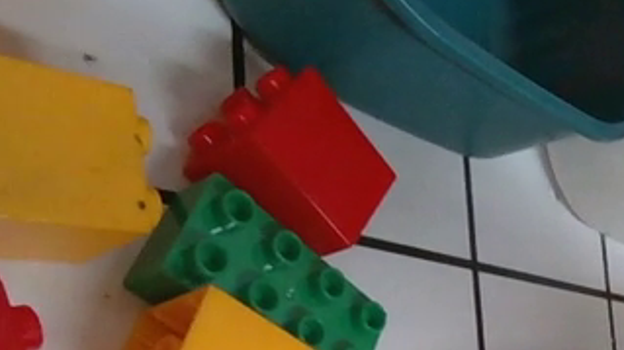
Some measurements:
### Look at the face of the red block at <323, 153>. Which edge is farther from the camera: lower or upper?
The upper edge.

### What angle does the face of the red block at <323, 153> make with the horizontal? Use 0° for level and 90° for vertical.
1 degree.

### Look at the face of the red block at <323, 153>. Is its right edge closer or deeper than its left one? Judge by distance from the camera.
Deeper.

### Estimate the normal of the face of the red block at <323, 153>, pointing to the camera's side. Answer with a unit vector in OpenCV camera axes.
(0.61, -0.29, -0.73)

